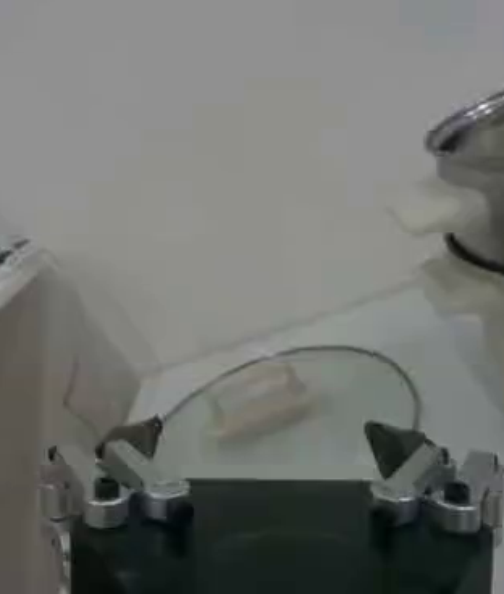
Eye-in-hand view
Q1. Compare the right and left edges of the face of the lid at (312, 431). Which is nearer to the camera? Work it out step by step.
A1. Normal (right, down, forward): x=-0.36, y=-0.86, z=-0.36
Result: right

